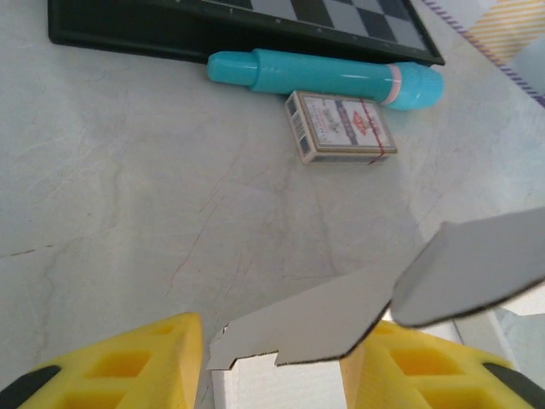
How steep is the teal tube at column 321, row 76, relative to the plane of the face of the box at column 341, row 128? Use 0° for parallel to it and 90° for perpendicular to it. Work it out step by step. Ends: left column 208, row 64; right column 442, row 90
Axis, right to left (right, down, forward): x=-0.92, y=0.05, z=-0.39
Other normal: x=0.39, y=-0.42, z=-0.82
Result: 3°.
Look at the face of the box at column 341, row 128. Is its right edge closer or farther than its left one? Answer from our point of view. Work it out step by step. Normal (right, down, forward): x=0.39, y=-0.42, z=-0.82
Result: Farther.
